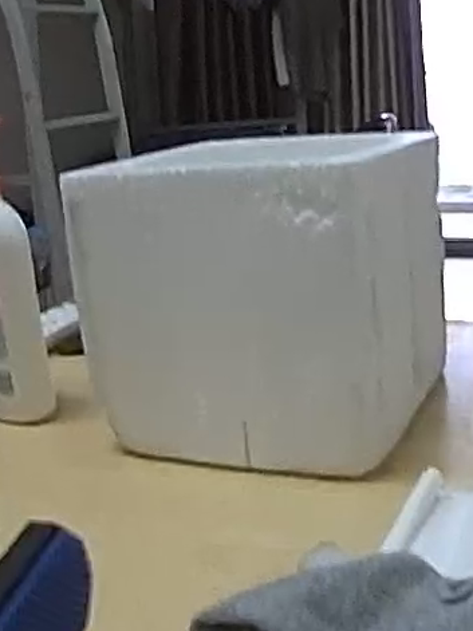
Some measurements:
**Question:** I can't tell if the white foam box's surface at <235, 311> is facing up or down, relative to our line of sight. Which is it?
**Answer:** Down

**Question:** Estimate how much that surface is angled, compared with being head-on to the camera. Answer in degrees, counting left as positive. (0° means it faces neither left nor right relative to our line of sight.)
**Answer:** 27

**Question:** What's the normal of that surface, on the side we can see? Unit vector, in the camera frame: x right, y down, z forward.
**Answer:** x=-0.43, y=0.29, z=-0.86

